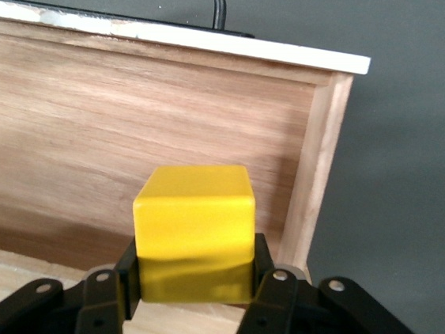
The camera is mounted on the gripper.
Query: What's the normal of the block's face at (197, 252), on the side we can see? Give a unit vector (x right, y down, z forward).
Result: [0.07, 0.23, -0.97]
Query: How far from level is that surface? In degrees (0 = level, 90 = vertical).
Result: 10 degrees
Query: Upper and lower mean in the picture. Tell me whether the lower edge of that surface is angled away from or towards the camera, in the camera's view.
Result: away
